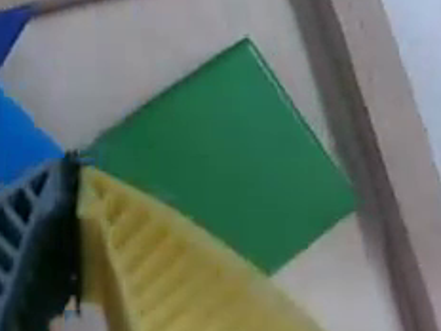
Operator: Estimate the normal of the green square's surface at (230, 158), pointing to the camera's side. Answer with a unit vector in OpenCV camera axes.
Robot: [0.26, -0.04, -0.96]
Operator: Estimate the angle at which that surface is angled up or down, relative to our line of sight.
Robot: 3 degrees up
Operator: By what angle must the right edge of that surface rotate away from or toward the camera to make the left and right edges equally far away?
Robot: Turn it 16 degrees toward the camera
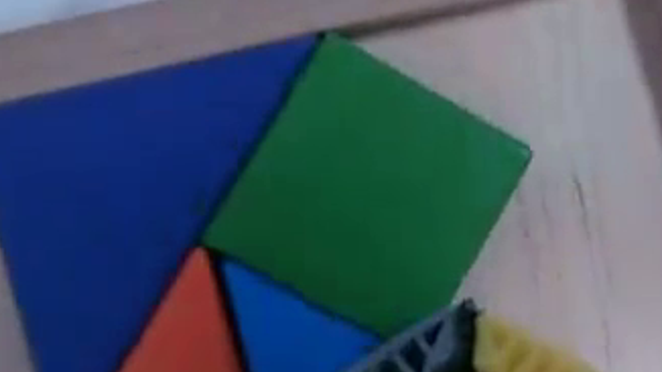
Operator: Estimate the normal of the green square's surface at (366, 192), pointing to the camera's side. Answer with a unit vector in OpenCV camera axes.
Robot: [-0.03, 0.00, -1.00]
